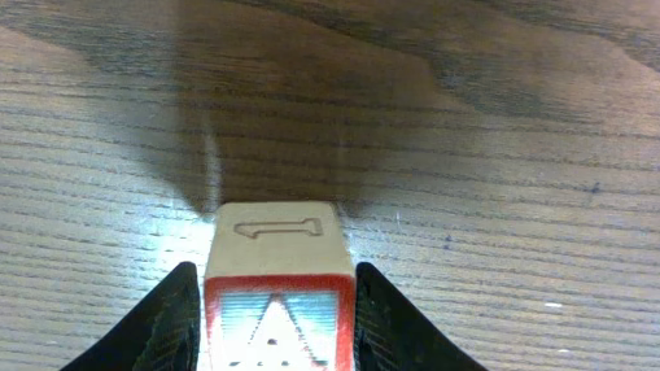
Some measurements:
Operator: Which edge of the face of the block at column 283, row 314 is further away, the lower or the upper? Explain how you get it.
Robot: Normal (right, down, forward): [0.13, 0.35, -0.93]
Result: Lower.
